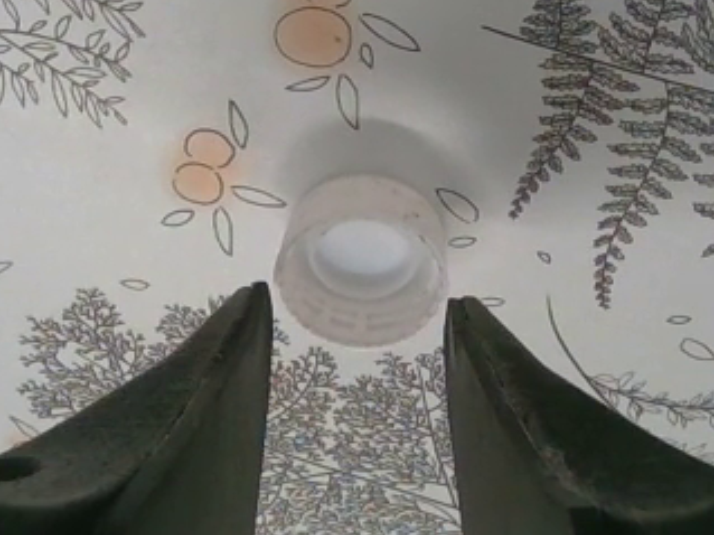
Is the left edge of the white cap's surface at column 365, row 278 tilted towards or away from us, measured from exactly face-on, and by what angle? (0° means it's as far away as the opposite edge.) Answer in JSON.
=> {"direction": "away", "degrees": 5}
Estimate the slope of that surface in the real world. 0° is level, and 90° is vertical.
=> 10°
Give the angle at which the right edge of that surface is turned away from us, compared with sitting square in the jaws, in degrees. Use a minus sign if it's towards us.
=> -4
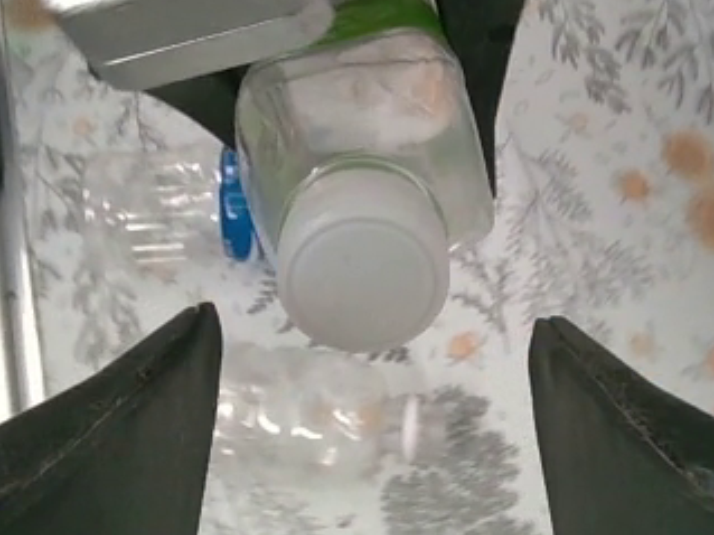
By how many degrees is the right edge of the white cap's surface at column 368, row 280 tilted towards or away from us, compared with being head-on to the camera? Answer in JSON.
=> {"direction": "none", "degrees": 0}
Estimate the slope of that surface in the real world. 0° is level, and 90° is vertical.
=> 47°
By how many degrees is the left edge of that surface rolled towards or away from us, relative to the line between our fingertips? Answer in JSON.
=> {"direction": "towards", "degrees": 2}
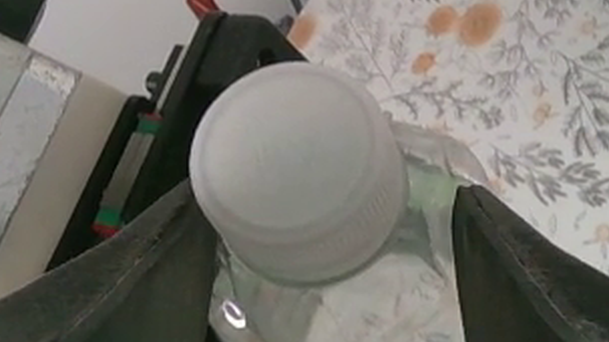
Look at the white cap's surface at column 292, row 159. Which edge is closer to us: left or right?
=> right
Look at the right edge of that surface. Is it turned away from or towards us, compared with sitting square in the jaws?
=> towards
